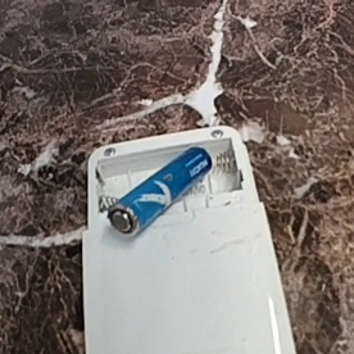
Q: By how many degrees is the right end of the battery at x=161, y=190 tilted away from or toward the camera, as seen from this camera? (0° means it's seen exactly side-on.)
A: Away by 43°
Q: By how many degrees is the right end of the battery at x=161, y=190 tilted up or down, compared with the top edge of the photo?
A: Up by 38°
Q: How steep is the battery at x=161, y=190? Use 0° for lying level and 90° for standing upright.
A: 22°
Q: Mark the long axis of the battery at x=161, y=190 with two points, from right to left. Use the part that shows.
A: x=208, y=153 and x=114, y=228
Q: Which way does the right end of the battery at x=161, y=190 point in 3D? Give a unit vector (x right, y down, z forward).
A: [0.56, -0.44, 0.70]
